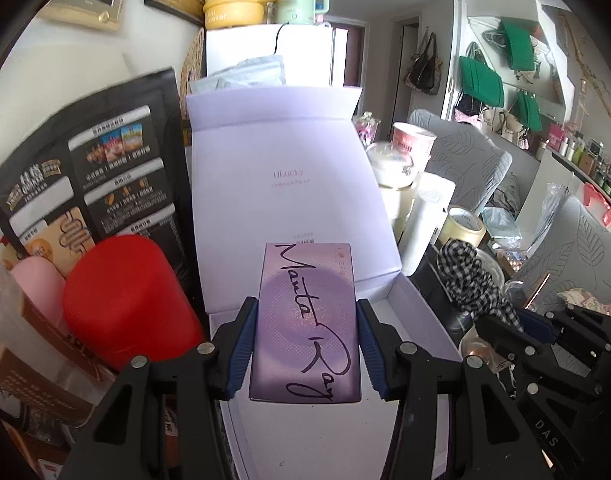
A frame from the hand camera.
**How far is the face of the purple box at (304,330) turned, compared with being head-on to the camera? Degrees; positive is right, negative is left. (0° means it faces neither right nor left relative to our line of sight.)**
1

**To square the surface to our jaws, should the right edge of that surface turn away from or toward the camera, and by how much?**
0 deg

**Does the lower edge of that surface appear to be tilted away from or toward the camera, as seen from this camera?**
Toward the camera

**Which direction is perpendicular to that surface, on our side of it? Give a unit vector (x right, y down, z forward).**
[0.01, -0.62, -0.78]

